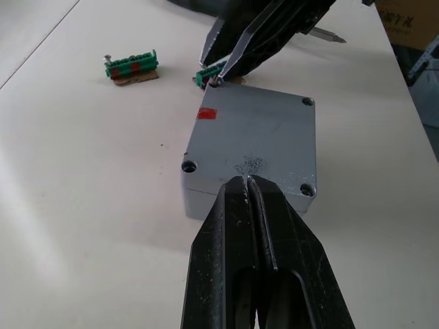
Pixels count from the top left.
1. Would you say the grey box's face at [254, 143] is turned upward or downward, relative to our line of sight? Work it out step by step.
Normal (right, down, forward): (0.06, -0.53, -0.84)
Result: up
